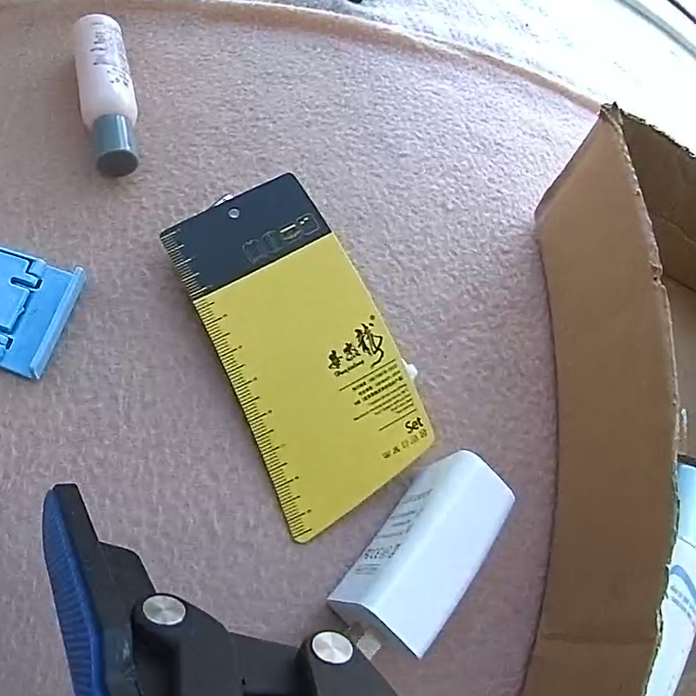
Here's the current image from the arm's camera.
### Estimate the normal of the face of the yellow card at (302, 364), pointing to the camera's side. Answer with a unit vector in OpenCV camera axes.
x=0.21, y=-0.21, z=-0.95

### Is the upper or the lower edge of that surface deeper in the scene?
the upper edge

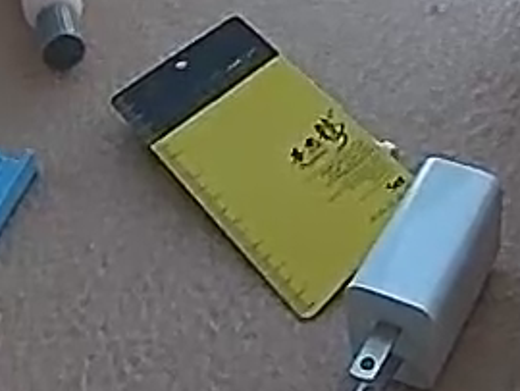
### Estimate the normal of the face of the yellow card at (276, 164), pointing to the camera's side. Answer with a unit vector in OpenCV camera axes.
x=-0.20, y=-0.50, z=-0.84

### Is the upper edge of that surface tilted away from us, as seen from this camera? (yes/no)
yes

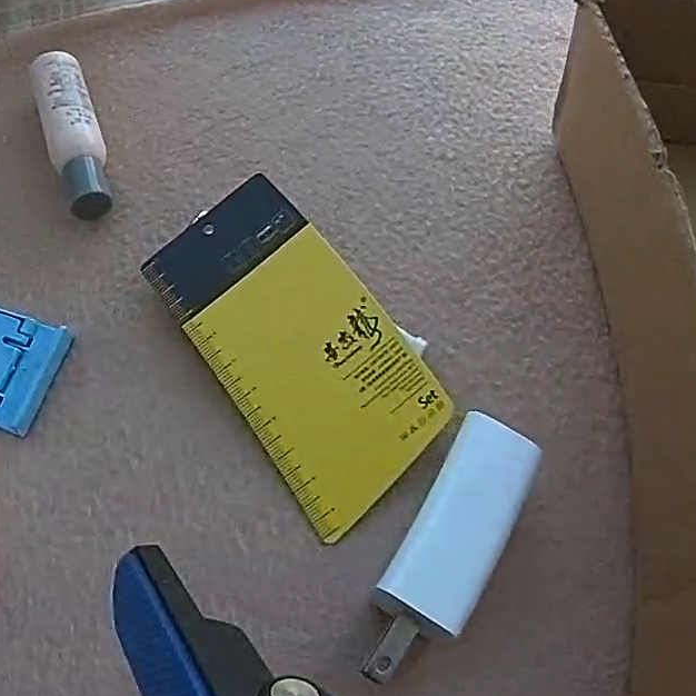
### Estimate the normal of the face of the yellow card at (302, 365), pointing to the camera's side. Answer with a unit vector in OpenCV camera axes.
x=-0.05, y=-0.23, z=-0.97

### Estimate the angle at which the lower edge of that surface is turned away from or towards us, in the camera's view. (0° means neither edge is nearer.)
towards us by 12 degrees

